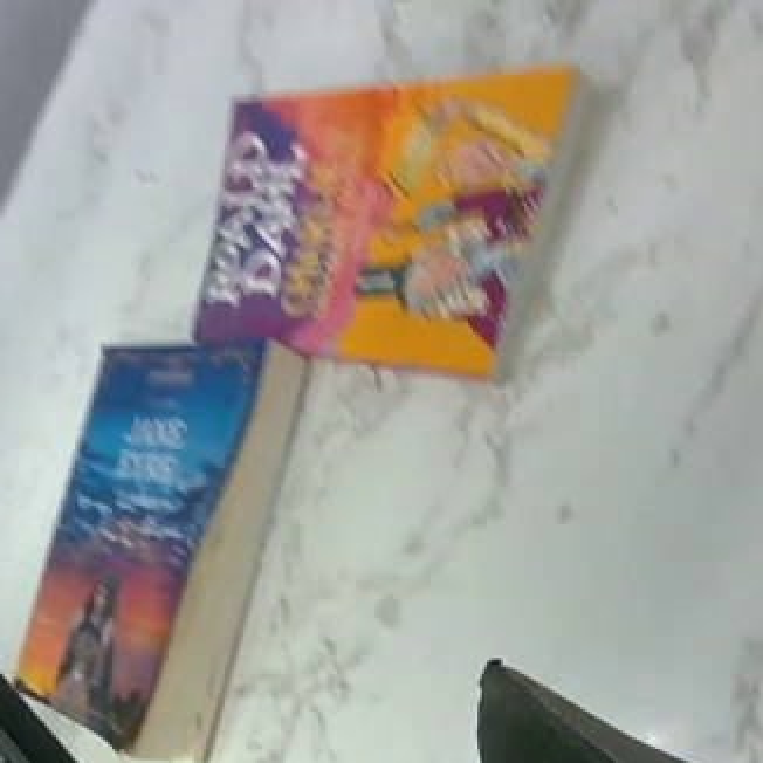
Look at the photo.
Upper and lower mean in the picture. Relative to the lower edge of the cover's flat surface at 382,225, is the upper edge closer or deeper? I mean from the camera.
deeper
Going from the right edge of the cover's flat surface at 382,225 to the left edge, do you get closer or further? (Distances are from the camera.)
further
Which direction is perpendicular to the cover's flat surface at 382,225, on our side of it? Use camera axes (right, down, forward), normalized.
x=-0.59, y=-0.23, z=-0.78
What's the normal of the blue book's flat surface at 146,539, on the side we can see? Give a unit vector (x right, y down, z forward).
x=-0.62, y=-0.36, z=-0.70
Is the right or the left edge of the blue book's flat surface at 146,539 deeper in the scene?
the left edge
